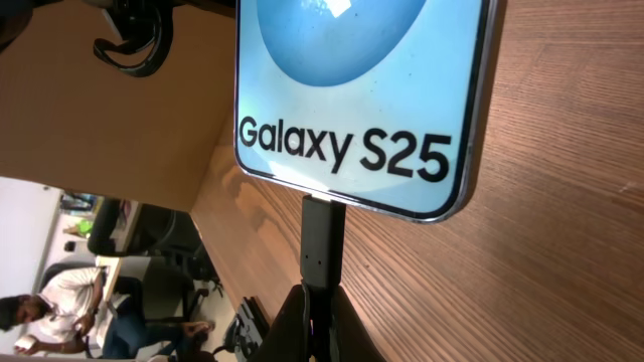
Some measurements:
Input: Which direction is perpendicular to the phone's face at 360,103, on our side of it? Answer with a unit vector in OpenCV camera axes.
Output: (-0.65, 0.09, -0.75)
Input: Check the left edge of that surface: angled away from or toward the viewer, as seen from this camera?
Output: Away from the viewer
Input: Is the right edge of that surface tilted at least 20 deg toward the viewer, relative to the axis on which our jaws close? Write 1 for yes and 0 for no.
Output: 1
